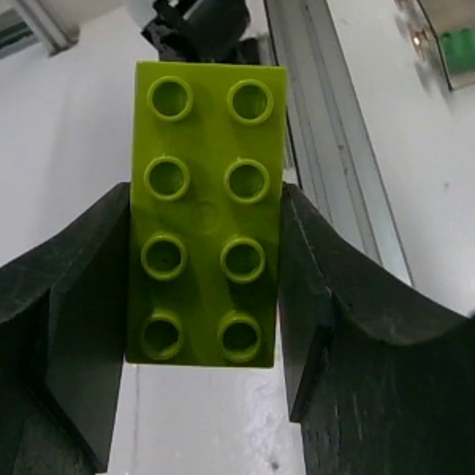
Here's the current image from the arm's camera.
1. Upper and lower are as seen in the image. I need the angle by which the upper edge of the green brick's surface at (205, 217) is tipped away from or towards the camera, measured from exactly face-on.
7° towards the camera.
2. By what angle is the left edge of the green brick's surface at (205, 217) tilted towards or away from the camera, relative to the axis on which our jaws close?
1° towards the camera.
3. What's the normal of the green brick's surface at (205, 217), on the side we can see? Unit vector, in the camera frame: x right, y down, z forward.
(0.02, 0.16, -0.99)
